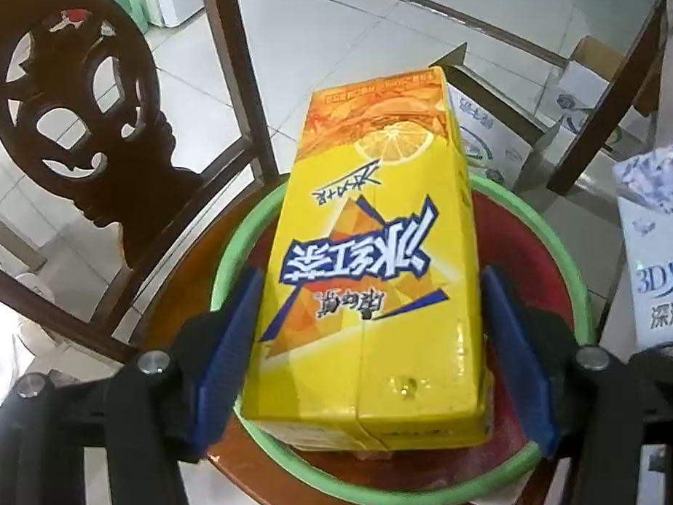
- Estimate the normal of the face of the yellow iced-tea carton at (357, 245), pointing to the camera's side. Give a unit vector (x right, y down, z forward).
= [-0.33, -0.56, -0.76]
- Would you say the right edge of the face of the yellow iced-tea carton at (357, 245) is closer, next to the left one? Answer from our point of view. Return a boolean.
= True
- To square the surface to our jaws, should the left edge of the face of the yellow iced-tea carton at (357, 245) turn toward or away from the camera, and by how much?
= Turn it toward the camera by 17 degrees
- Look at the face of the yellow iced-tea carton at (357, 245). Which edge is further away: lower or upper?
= Upper
